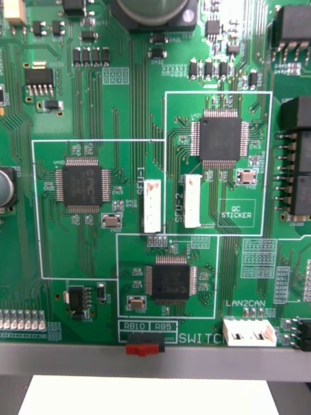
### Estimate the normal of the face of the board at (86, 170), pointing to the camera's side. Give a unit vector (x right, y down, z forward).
[-0.02, 0.16, -0.99]

